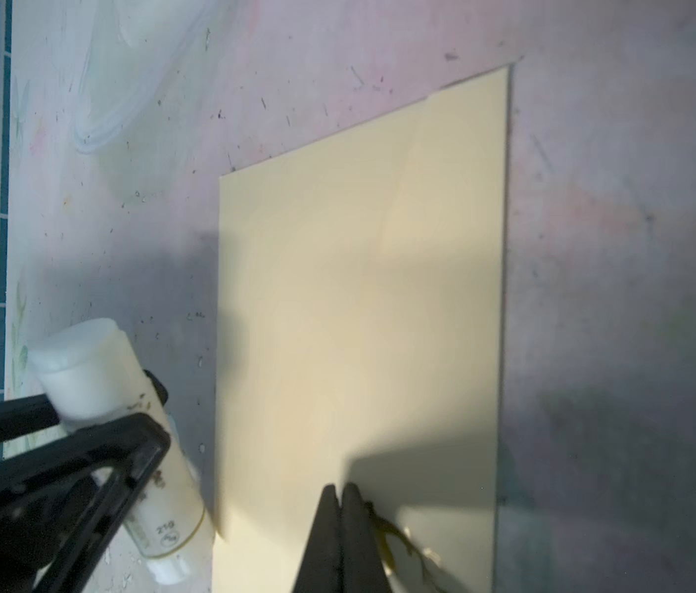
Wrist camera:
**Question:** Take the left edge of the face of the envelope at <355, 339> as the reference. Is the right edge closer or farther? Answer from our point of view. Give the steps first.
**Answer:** Normal (right, down, forward): x=-0.59, y=-0.04, z=-0.81
Result: Closer.

